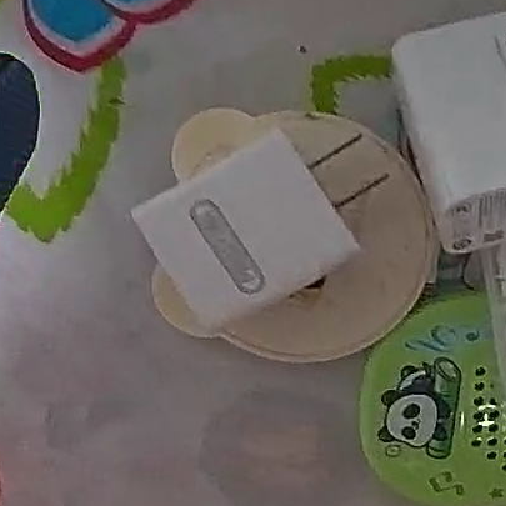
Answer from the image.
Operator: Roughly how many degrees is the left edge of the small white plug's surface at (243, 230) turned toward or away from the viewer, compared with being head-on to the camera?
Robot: 7° away from the viewer.
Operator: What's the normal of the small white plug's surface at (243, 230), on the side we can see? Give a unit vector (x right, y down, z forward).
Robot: x=-0.11, y=0.11, z=-0.99
